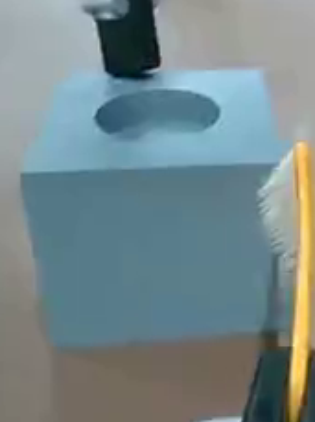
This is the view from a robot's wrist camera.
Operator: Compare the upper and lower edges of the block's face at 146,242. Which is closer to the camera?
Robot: Upper.
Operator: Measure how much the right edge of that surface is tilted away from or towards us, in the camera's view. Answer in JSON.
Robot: {"direction": "towards", "degrees": 4}
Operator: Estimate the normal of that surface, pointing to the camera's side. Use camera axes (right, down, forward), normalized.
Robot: (-0.04, 0.56, -0.82)
